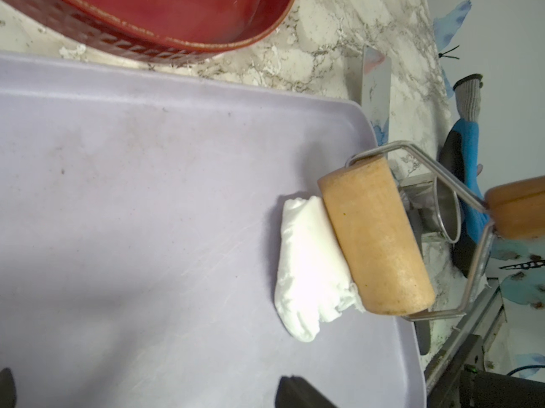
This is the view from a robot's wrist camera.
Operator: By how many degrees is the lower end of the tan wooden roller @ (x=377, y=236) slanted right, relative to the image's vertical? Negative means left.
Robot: 20
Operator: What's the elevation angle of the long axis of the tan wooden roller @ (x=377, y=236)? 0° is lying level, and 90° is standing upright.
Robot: 2°
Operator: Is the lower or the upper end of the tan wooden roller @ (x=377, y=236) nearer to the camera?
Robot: Upper
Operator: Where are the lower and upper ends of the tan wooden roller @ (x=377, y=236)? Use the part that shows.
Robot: (x=406, y=314) and (x=351, y=164)
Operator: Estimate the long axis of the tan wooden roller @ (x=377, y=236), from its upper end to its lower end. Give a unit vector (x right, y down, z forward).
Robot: x=0.36, y=0.92, z=0.14
